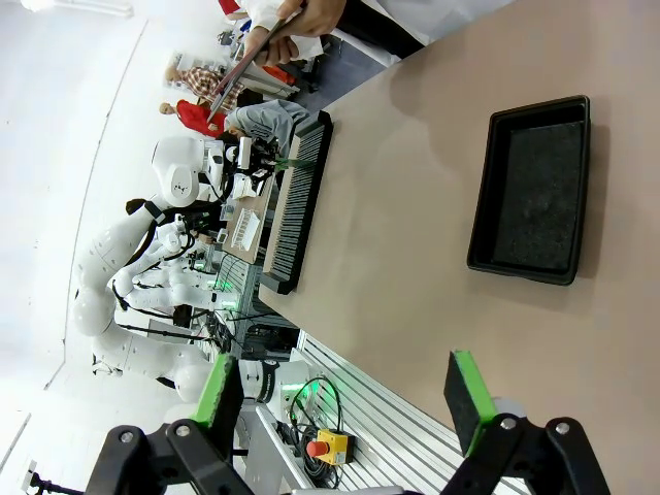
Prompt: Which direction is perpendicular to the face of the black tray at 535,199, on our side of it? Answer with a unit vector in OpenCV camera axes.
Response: (-0.88, -0.22, -0.41)

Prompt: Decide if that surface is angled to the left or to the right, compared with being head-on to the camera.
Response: To the left

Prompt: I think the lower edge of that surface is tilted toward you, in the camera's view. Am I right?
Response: Yes

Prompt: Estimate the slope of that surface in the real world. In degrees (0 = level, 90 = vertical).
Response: 1 degree

